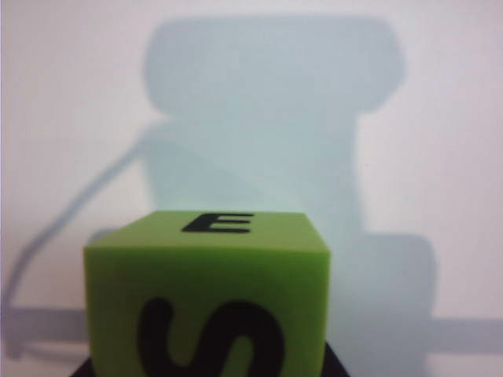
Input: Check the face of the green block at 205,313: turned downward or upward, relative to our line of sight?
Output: Down
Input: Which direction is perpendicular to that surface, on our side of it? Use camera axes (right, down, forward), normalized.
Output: (-0.04, 0.11, -0.99)
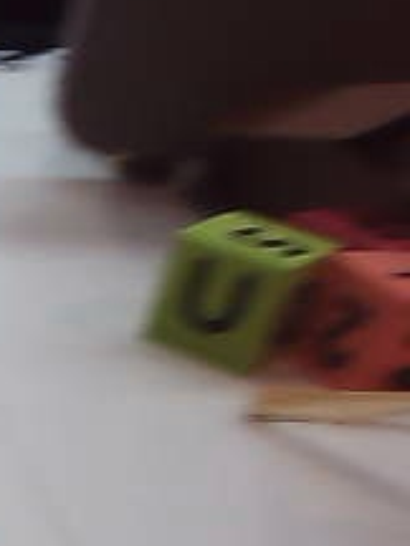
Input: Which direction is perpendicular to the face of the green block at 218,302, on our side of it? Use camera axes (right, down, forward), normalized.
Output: (-0.42, 0.22, -0.88)
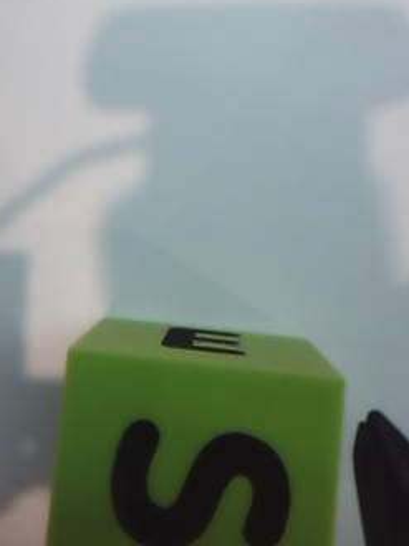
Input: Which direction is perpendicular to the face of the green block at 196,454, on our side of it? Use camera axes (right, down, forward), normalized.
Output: (0.00, 0.01, -1.00)
